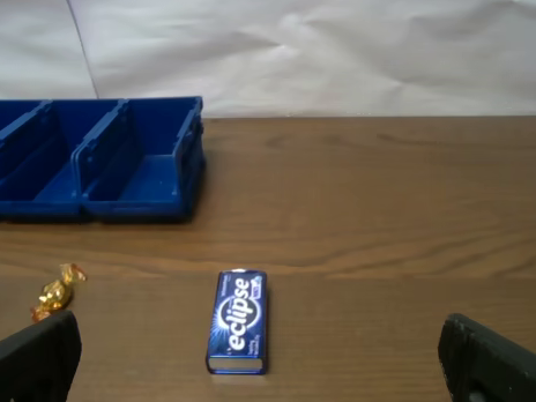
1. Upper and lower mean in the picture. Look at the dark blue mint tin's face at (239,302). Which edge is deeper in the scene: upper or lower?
Upper
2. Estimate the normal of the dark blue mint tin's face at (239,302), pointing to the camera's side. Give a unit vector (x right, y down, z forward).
x=0.00, y=-0.79, z=-0.61
